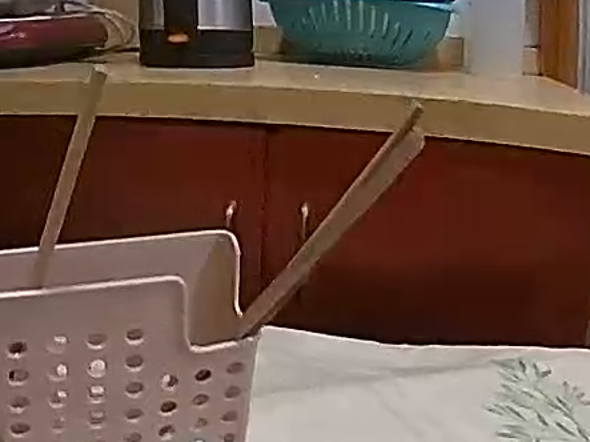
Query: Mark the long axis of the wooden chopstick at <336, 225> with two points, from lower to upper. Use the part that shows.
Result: <239, 335> and <428, 113>
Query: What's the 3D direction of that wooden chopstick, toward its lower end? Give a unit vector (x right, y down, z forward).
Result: [-0.62, 0.72, 0.30]
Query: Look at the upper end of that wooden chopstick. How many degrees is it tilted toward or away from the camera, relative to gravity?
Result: Toward the camera by 5 deg
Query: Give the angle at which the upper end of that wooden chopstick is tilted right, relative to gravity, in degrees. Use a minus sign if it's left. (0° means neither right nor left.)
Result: 35
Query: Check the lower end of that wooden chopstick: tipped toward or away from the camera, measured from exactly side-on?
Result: Away from the camera
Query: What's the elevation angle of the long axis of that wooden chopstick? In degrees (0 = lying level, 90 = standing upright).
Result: 54 deg
